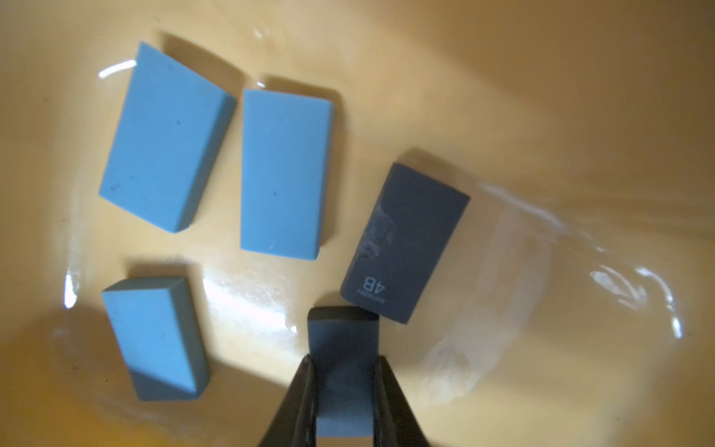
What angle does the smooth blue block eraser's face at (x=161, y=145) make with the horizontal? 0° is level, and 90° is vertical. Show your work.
Normal (right, down, forward): (0.06, 0.26, -0.96)
Up: (0.04, 0.20, -0.98)
Result: 4 deg
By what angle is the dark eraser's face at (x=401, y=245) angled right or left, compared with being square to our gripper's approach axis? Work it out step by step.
Normal (right, down, forward): (-0.02, 0.21, -0.98)
Fingers: (-0.02, -0.44, 0.90)
Result: 3 deg left
